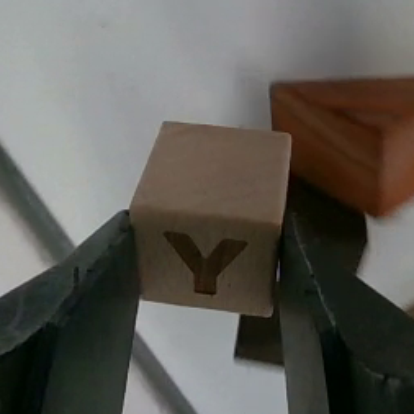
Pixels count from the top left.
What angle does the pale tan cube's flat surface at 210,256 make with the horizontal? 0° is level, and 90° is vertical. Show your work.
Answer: Normal (right, down, forward): [-0.17, 0.65, -0.74]
Up: [-0.13, 0.58, -0.81]
Result: 6°
